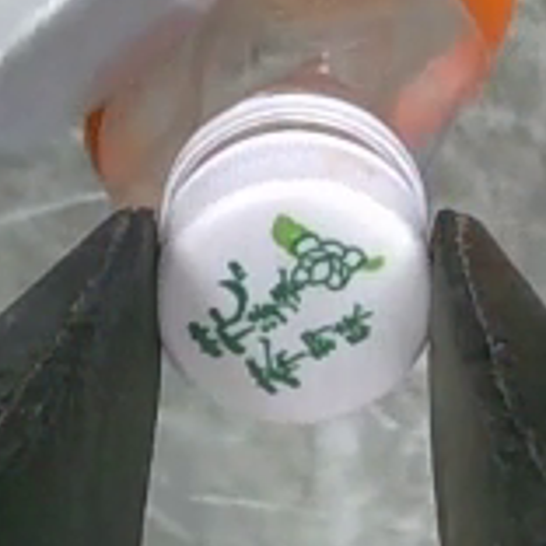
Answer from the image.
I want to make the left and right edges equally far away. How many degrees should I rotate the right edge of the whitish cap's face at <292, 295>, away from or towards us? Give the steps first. Normal (right, down, forward): x=-0.09, y=0.49, z=-0.87
Result: Turn it away from us by 5°
